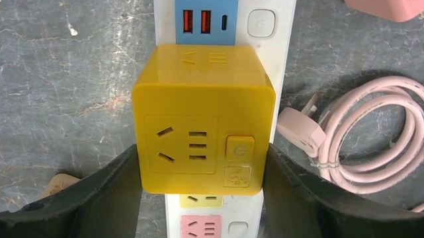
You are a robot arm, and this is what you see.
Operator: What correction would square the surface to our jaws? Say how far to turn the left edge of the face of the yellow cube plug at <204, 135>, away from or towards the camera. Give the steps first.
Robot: Normal (right, down, forward): (0.02, 0.49, -0.87)
Line between the fingertips: (1.00, -0.01, 0.02)
Result: 0 degrees
